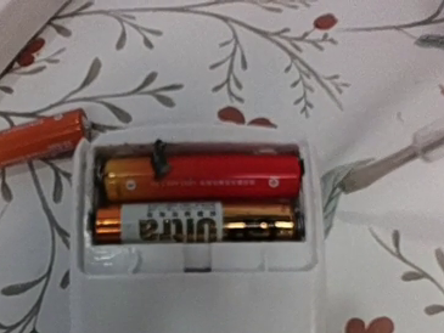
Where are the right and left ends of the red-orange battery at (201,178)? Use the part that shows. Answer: (302,176) and (100,185)
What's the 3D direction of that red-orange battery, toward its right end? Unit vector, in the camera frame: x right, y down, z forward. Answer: [1.00, -0.04, 0.08]
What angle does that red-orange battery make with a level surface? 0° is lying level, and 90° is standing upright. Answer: 4 degrees
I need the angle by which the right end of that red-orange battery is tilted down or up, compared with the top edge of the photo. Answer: up by 2 degrees
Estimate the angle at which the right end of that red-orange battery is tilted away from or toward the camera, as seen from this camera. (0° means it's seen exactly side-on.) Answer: away by 2 degrees
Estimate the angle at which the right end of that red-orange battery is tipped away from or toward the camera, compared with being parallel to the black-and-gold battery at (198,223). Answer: toward by 2 degrees
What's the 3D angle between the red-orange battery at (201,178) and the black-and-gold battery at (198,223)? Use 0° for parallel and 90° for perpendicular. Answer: 3 degrees
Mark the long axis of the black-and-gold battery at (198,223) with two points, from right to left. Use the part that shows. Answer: (303,223) and (93,225)
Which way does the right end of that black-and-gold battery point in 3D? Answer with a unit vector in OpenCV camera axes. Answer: [0.99, 0.01, 0.12]
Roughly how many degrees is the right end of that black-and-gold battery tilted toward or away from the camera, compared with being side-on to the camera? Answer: away by 4 degrees
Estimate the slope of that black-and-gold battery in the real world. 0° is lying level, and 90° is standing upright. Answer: 6 degrees
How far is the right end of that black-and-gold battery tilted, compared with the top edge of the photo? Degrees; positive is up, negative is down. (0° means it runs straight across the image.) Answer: 0
